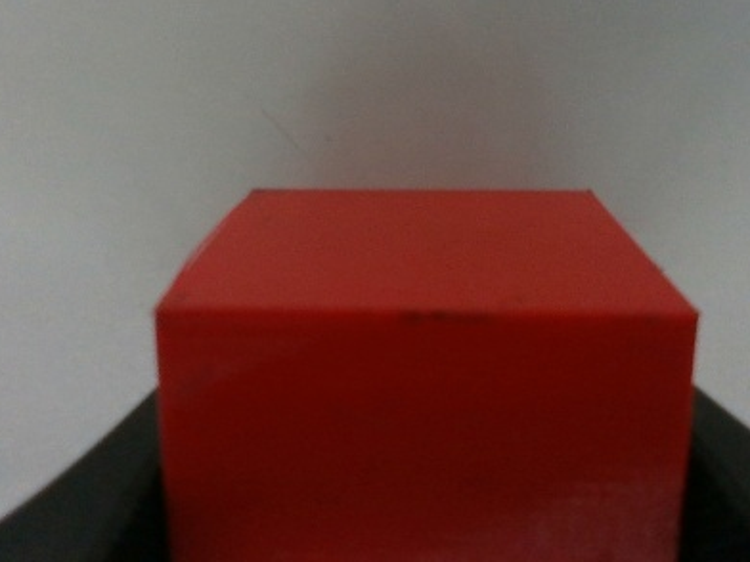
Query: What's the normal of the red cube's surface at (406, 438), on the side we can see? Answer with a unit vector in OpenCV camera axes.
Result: (0.05, 0.33, -0.94)
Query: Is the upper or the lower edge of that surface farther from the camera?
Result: The lower edge.
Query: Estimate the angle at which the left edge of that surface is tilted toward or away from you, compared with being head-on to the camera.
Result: 5° toward me.
